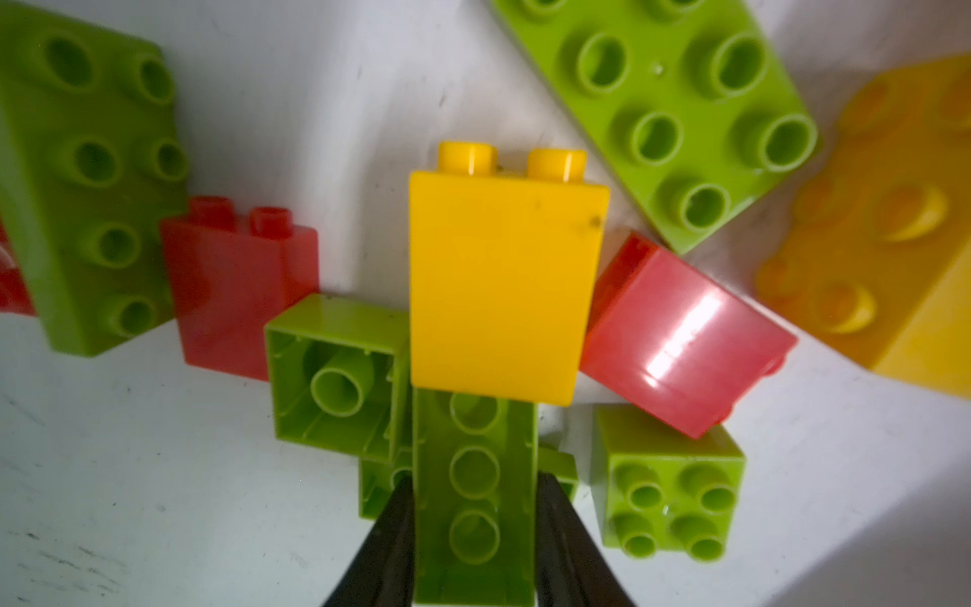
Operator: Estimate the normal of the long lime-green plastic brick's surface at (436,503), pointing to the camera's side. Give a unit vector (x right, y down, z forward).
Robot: (0.00, 0.11, -0.99)
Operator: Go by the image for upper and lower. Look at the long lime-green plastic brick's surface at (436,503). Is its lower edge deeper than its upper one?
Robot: yes
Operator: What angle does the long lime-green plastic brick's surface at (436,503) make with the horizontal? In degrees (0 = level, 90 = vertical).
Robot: 17 deg
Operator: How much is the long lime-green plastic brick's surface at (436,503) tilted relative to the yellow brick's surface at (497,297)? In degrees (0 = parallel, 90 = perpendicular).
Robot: 15 deg
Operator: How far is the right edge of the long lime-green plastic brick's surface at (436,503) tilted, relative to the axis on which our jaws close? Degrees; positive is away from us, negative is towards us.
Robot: -2
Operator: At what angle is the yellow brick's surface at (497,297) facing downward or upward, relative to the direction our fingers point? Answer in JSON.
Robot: {"direction": "up", "degrees": 7}
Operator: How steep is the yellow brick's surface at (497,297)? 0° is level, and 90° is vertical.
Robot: 2 deg
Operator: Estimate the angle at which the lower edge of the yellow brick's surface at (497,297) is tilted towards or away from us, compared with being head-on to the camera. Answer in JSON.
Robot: {"direction": "away", "degrees": 20}
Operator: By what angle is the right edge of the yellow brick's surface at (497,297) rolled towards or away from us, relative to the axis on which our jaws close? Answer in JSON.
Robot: {"direction": "towards", "degrees": 7}
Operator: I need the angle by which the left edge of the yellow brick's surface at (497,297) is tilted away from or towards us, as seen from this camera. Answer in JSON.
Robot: {"direction": "away", "degrees": 4}
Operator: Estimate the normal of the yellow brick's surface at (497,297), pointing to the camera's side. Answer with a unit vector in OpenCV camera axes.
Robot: (-0.10, 0.35, -0.93)
